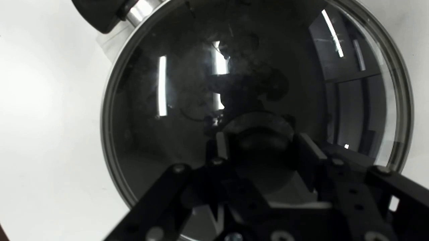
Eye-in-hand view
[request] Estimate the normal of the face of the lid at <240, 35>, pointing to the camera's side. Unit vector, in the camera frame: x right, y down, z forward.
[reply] (-0.05, 0.24, -0.97)
